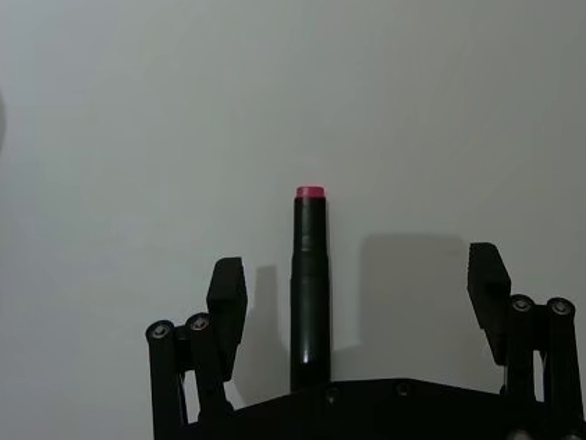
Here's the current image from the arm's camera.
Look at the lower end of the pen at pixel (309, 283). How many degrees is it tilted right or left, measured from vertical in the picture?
left by 1°
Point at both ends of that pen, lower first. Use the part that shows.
(308, 388) and (310, 187)
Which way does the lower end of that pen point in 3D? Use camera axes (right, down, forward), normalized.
[-0.01, 0.98, -0.18]
